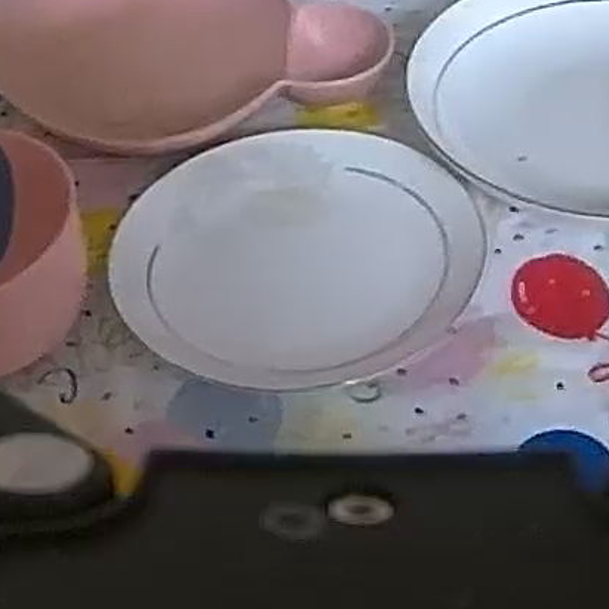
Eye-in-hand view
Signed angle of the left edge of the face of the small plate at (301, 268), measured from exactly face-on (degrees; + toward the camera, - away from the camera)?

-7

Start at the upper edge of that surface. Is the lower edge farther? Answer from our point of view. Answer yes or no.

no

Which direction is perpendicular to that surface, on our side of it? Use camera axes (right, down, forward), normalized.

[-0.09, -0.66, -0.74]

